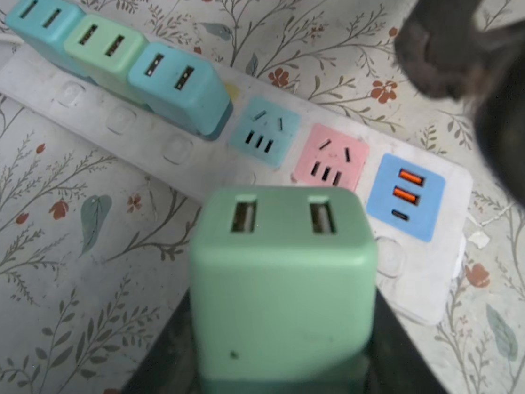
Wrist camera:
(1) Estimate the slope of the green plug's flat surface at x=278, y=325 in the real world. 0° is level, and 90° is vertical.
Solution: 41 deg.
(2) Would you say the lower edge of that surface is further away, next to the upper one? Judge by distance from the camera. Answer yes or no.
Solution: Yes.
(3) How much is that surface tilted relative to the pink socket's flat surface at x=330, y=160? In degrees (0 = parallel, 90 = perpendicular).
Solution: 41 deg.
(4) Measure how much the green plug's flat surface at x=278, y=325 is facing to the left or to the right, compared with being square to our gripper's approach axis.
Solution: Left by 1 deg.
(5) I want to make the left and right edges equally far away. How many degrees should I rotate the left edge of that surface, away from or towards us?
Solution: Turn it towards us by 1 deg.
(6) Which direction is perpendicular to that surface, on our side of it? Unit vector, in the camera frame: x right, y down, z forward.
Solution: (-0.06, 0.50, -0.86)
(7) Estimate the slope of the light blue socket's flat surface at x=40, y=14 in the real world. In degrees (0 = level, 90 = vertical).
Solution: 2 deg.
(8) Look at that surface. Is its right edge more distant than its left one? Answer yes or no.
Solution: No.
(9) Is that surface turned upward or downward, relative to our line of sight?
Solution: Up.
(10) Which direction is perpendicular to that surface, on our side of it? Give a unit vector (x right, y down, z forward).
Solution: (-0.15, -0.19, -0.97)
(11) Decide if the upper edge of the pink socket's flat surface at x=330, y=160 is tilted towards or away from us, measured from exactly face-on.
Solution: Away.
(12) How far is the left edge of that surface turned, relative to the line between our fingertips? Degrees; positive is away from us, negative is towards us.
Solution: 4
